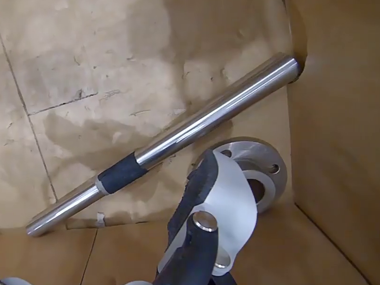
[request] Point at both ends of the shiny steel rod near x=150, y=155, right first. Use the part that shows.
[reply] x=296, y=61 and x=26, y=231
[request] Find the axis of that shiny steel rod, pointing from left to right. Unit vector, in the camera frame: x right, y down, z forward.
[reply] x=0.84, y=-0.54, z=-0.04
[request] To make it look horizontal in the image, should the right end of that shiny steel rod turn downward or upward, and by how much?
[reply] turn it downward by 32 degrees
